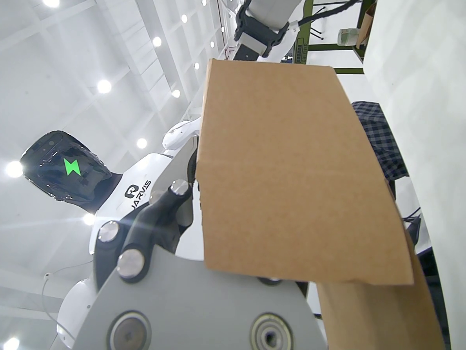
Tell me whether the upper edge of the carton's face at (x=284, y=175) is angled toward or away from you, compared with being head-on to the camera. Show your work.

Normal (right, down, forward): x=0.10, y=-0.45, z=-0.89
Result: Away

